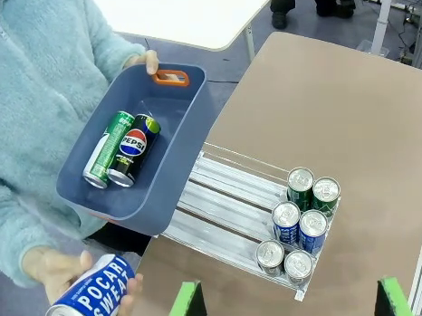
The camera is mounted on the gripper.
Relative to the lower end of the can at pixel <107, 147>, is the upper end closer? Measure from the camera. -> no
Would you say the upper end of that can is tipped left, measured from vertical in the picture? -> no
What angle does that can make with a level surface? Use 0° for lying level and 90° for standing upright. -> 5°
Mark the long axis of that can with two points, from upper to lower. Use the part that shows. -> <127, 112> and <89, 183>
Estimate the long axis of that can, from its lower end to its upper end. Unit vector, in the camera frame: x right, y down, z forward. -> [0.40, -0.86, 0.31]
